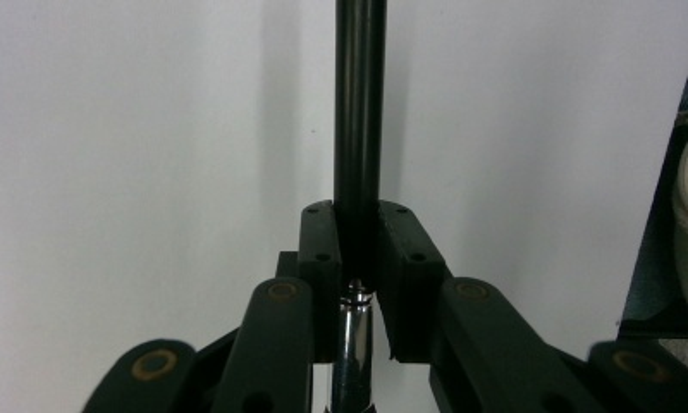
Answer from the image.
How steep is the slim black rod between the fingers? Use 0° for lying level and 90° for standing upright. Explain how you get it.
Ends: upper (362, 0); lower (353, 285)
Axis, lower to upper (right, down, forward): x=0.02, y=-0.96, z=-0.28
Up: x=0.03, y=0.21, z=-0.98
Result: 4°
